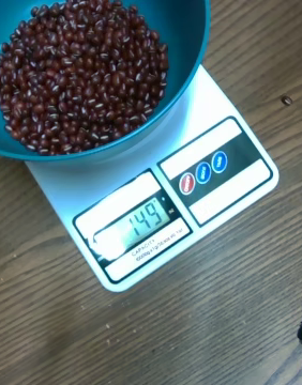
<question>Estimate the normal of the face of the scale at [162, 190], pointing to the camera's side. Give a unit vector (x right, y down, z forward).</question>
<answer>x=0.05, y=-0.11, z=-0.99</answer>
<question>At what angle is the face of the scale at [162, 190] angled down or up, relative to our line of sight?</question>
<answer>up by 7 degrees</answer>
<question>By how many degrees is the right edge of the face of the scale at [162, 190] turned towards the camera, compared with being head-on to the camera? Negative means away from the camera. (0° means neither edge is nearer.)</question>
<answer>-5</answer>
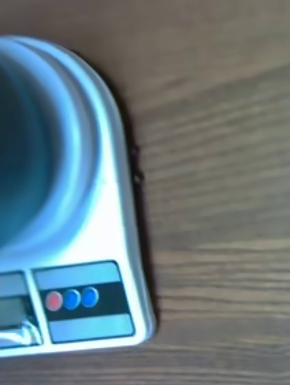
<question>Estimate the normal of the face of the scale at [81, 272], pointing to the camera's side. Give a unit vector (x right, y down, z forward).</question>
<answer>x=-0.63, y=0.19, z=-0.75</answer>
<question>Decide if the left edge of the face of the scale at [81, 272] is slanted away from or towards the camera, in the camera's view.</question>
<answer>away from the camera</answer>
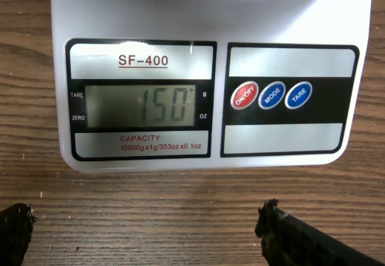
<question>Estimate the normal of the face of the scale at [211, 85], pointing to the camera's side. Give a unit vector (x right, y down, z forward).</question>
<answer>x=0.27, y=0.20, z=-0.94</answer>
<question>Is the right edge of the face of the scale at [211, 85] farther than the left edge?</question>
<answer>yep</answer>
